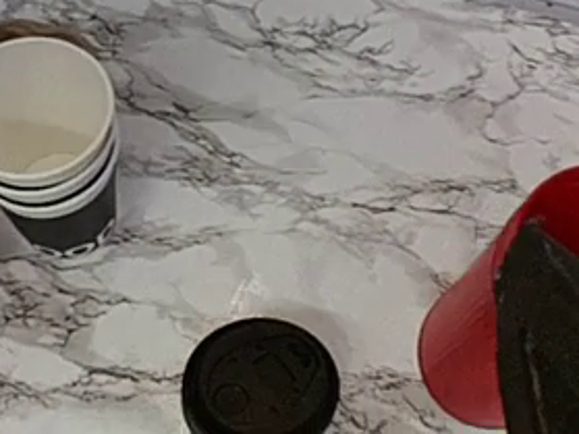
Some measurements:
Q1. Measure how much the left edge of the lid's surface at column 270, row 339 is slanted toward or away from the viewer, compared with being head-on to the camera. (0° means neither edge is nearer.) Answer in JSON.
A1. {"direction": "toward", "degrees": 3}

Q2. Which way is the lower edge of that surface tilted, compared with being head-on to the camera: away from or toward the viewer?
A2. toward

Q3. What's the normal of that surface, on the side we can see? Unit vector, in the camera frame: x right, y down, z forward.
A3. (0.06, -0.54, -0.84)

